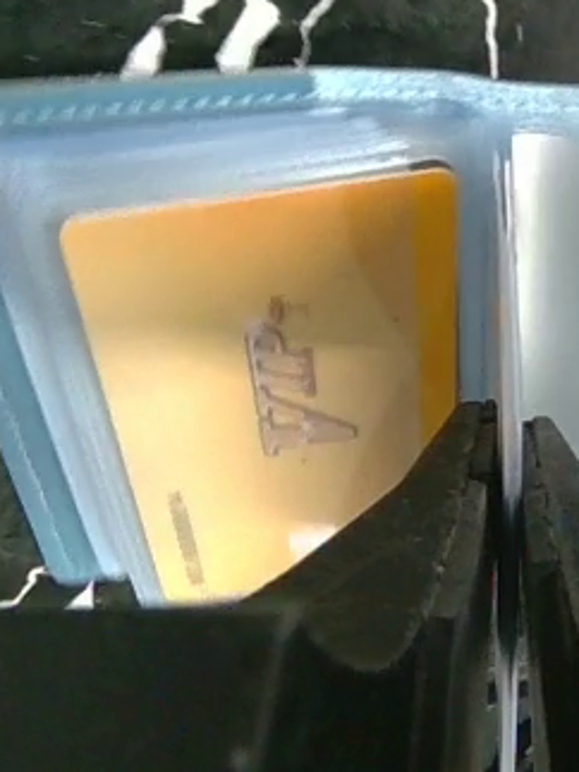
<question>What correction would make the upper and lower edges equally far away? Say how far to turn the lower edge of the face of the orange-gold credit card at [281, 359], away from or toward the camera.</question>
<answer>turn it toward the camera by 34 degrees</answer>
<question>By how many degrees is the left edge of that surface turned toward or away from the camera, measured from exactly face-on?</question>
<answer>0 degrees</answer>
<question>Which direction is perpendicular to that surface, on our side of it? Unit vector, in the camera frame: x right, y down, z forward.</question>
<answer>[0.01, 0.58, -0.81]</answer>
